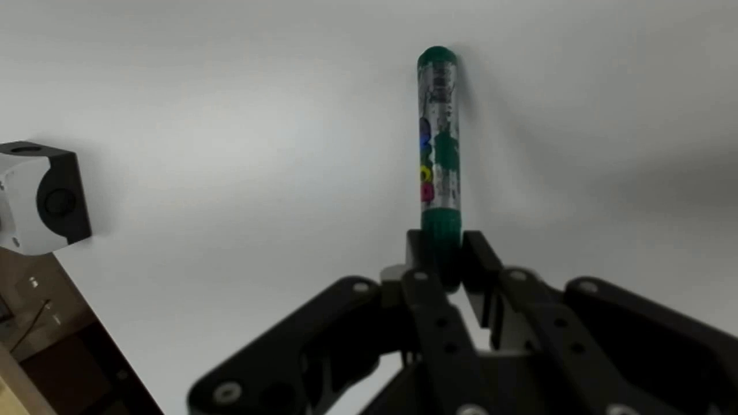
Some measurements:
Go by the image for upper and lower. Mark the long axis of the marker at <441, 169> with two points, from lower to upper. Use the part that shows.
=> <445, 286> and <436, 46>
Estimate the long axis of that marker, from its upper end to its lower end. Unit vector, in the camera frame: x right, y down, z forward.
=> [-0.02, 0.94, -0.35]
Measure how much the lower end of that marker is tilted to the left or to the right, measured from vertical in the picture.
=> Right by 2°.
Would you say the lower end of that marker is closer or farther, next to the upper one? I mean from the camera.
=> Closer.
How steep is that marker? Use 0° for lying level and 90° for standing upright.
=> 36°.
